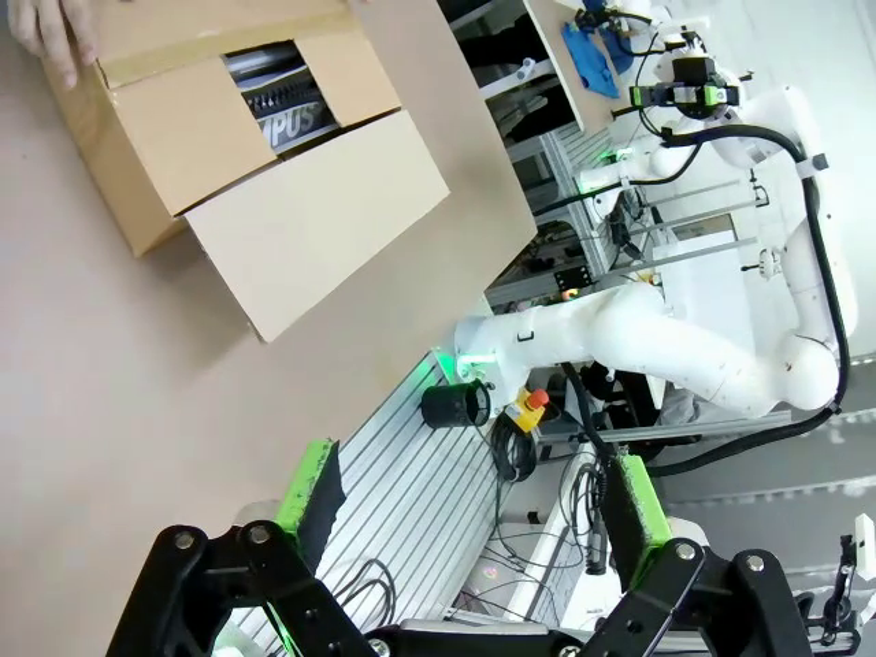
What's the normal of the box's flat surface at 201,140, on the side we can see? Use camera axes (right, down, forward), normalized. [0.77, -0.18, -0.61]
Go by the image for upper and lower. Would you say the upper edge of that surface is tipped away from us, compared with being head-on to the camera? yes
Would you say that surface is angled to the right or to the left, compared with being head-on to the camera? right
